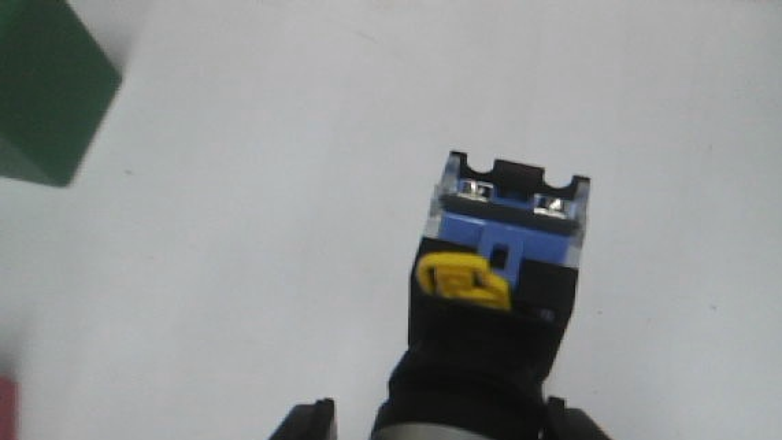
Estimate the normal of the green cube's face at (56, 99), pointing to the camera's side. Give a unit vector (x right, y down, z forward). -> x=0.95, y=0.20, z=-0.25
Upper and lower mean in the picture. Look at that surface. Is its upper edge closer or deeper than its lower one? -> Closer
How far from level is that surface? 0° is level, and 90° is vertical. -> 89 degrees
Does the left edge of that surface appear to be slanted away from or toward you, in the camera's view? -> Toward
